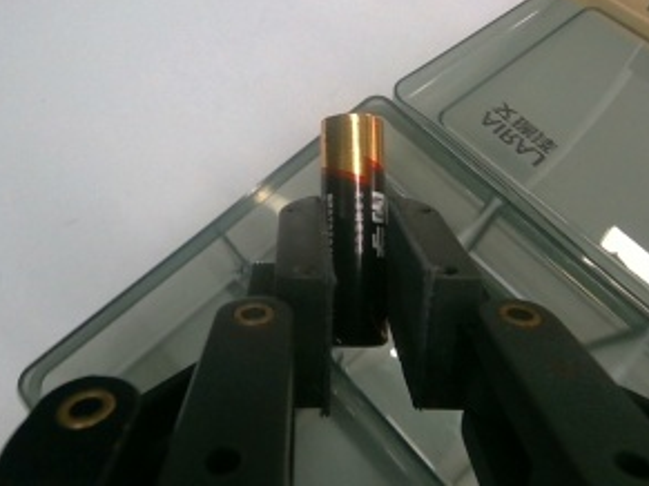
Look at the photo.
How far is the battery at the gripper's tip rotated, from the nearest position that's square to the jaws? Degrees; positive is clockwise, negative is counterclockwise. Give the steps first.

Ends: upper 350,114; lower 362,344
Axis, lower to upper (right, down, forward): [-0.04, -0.99, 0.11]
Fingers: [-0.03, -0.36, 0.93]
Result: -3

